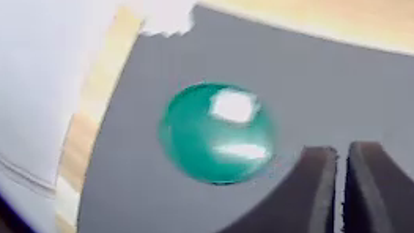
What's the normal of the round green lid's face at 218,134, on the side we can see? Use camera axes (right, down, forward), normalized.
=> x=-0.24, y=-0.26, z=-0.94
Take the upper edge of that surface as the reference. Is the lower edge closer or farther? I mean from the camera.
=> closer
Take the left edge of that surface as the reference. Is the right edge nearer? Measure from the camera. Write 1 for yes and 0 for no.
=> 1
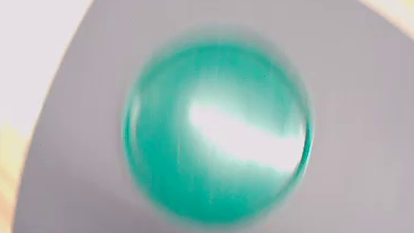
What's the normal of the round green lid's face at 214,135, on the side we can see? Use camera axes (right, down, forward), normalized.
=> x=-0.06, y=-0.12, z=-0.99
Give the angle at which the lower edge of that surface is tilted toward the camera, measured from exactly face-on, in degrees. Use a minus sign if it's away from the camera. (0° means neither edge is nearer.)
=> 4
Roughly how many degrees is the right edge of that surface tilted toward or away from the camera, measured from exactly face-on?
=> toward by 2°
